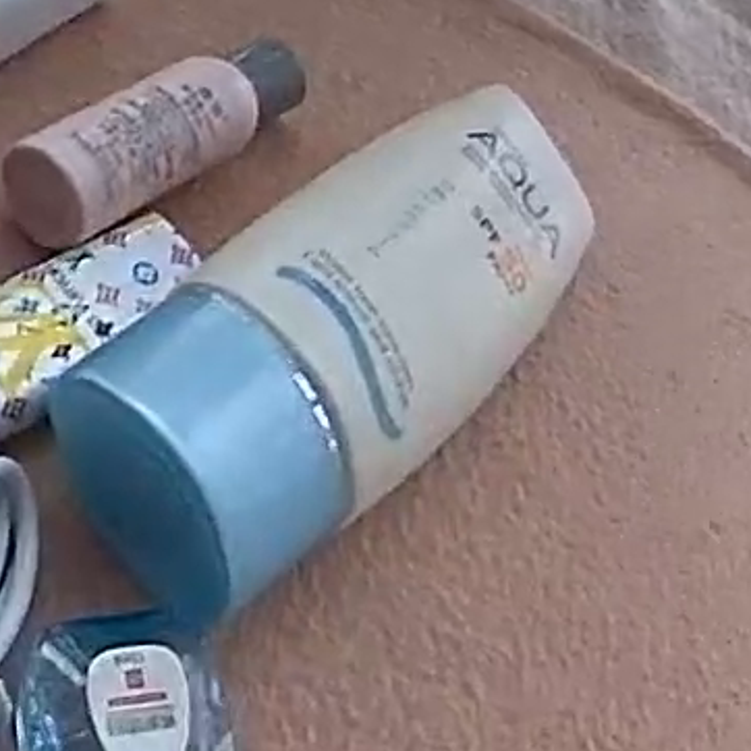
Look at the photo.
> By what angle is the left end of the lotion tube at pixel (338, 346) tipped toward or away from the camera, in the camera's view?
48° toward the camera.
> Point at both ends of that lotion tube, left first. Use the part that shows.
(106, 540) and (554, 141)
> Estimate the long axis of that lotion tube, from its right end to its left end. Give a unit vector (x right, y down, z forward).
(-0.54, 0.46, -0.71)
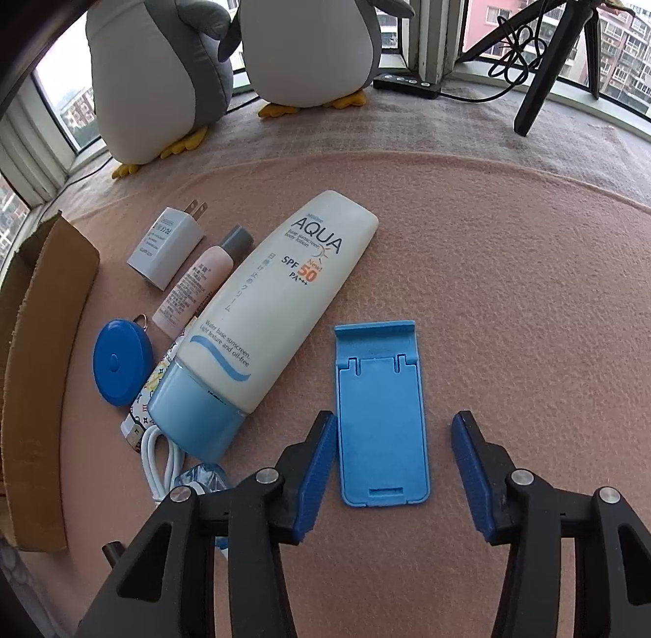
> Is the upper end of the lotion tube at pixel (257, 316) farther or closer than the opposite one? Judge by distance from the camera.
Farther.
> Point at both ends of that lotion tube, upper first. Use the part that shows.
(355, 198) and (178, 446)
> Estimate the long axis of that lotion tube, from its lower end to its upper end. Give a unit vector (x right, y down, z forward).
(0.54, -0.79, 0.29)
